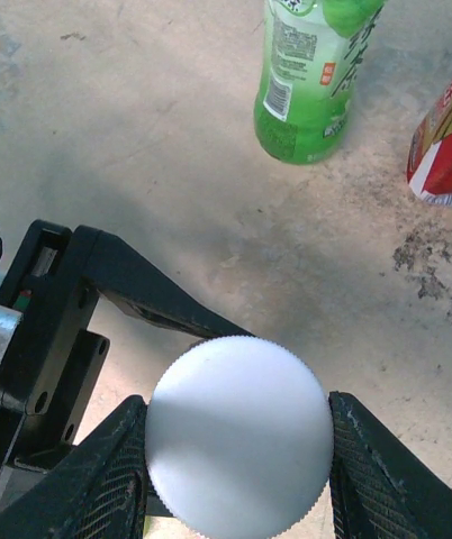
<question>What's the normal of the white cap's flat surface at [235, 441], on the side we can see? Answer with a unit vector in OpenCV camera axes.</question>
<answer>(-0.02, -0.21, -0.98)</answer>
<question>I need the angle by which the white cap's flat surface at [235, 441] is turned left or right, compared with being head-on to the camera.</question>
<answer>0 degrees.</answer>
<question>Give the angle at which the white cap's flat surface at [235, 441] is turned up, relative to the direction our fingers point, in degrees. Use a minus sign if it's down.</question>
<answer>40</answer>
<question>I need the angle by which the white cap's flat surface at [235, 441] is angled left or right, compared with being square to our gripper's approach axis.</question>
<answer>1 degree right.</answer>
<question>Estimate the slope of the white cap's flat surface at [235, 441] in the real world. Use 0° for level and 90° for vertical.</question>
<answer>5 degrees.</answer>
